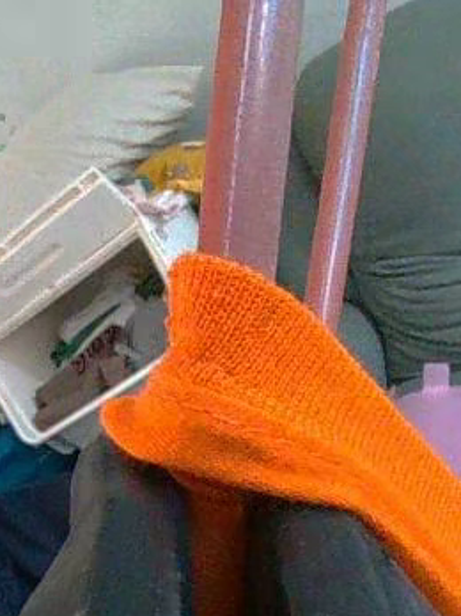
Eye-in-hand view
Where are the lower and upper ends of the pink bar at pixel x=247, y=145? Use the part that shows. x=235, y=274 and x=261, y=0
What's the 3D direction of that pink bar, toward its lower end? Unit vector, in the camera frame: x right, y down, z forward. [-0.09, 0.98, -0.18]
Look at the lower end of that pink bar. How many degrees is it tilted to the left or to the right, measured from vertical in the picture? 5 degrees left
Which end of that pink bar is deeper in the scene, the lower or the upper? Upper
